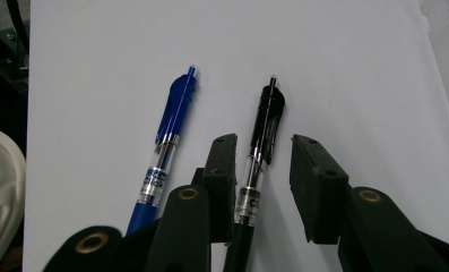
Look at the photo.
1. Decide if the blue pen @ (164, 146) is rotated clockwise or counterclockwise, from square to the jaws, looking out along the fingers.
Clockwise.
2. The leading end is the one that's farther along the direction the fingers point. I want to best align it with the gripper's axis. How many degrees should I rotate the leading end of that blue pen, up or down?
Turn it 49 degrees down.
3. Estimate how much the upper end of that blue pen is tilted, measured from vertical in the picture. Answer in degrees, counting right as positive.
17
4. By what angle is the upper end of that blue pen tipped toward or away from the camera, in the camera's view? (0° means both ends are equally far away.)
19 degrees away from the camera.
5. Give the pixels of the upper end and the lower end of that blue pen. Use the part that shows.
(190, 64) and (137, 236)
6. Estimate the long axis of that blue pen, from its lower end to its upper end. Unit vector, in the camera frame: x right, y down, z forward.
(0.19, -0.90, 0.38)
